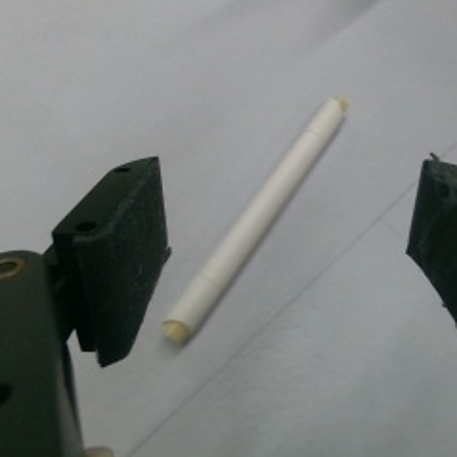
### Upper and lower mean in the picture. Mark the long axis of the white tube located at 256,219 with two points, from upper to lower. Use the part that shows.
343,100 and 169,339

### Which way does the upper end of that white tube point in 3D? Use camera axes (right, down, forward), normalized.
x=0.58, y=-0.77, z=0.27

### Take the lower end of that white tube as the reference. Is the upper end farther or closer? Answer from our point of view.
farther

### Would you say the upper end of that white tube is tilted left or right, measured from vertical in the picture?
right

